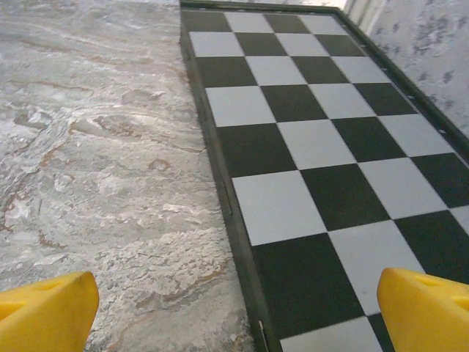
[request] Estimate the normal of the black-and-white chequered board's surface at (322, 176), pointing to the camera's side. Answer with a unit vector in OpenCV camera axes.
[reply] [0.13, -0.60, -0.79]
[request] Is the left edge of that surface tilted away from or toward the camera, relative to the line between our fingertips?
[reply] Toward the camera.
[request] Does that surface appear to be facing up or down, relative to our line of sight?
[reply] Up.
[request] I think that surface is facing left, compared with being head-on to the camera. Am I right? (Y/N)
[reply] N
